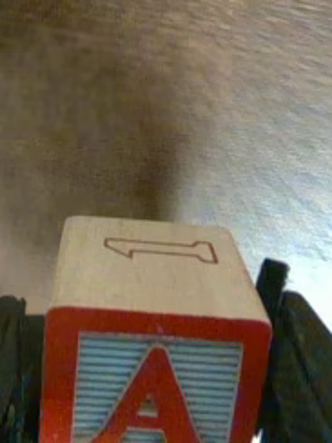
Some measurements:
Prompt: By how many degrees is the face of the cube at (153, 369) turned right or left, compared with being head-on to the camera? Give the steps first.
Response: Normal (right, down, forward): [0.10, 0.36, -0.93]
Result: Right by 5 degrees.

